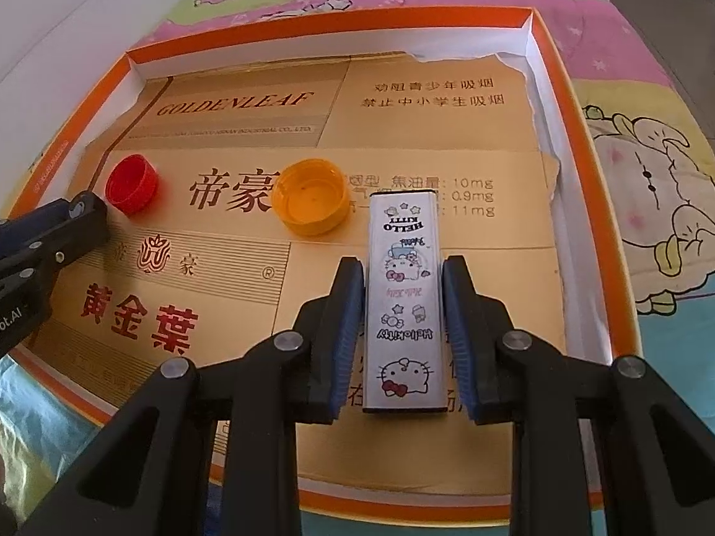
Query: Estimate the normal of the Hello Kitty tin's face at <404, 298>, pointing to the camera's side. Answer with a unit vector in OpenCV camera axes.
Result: [-0.16, -0.39, -0.90]
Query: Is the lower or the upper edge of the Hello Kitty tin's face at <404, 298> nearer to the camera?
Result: the lower edge
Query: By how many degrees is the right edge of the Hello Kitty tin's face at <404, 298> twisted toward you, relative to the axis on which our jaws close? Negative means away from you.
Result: 3
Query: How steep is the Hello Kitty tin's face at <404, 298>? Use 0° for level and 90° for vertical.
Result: 3°
